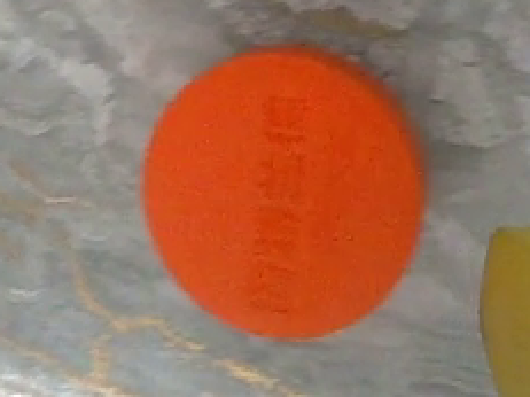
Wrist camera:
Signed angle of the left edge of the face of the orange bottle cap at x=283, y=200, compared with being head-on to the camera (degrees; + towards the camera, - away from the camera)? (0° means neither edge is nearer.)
-11
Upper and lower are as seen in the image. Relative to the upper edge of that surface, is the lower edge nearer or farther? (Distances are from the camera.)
Farther
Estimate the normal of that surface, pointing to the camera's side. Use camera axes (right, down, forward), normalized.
x=-0.20, y=0.23, z=-0.95
